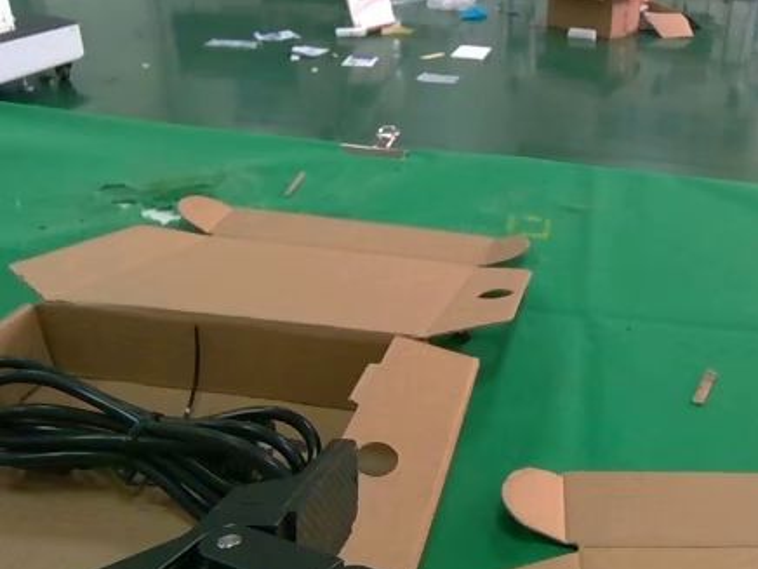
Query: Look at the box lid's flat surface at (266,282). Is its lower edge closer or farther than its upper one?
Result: Closer
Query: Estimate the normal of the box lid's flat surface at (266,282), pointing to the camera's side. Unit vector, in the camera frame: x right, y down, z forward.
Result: x=0.04, y=-0.95, z=-0.31
